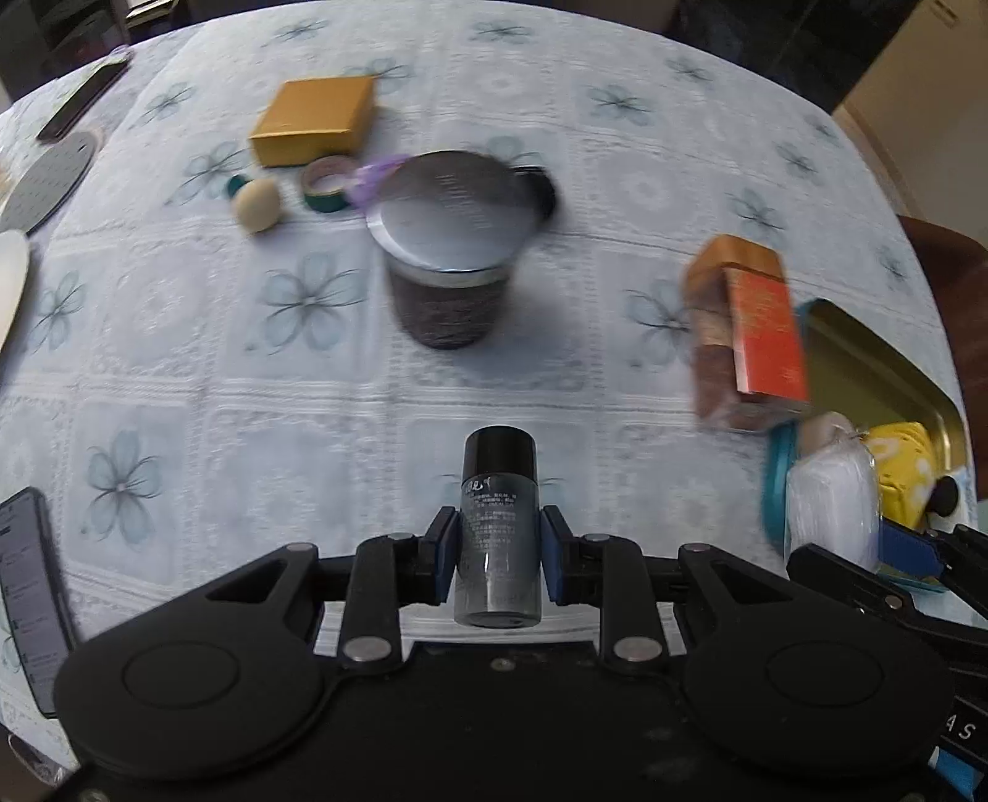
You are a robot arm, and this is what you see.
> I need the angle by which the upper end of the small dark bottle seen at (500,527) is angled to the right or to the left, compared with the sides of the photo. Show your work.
Ends: upper (500,425); lower (501,628)
Result: 0°
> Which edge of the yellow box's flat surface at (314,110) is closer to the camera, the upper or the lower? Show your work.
Normal (right, down, forward): x=0.11, y=-0.30, z=-0.95
Result: Lower
